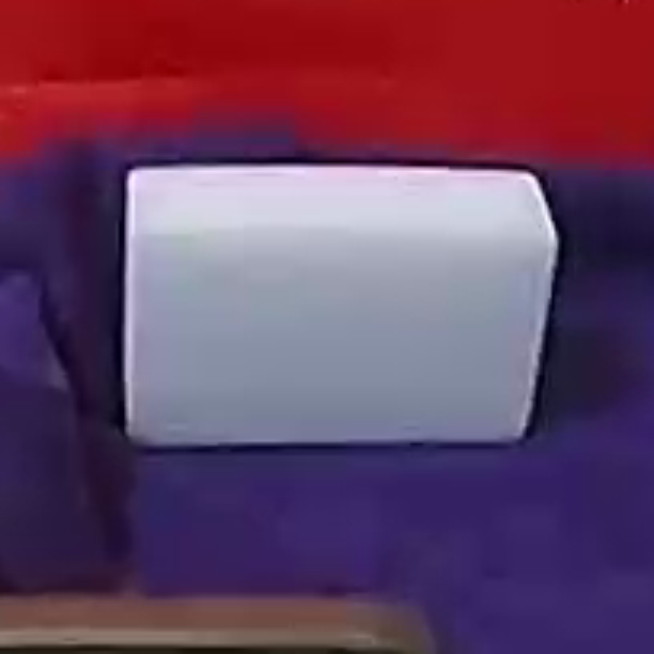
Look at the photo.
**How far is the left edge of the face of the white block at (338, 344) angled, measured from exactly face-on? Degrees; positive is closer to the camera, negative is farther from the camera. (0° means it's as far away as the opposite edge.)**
7

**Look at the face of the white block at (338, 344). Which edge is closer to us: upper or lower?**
the upper edge

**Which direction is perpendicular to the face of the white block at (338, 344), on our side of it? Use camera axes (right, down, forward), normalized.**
[0.10, 0.47, -0.88]

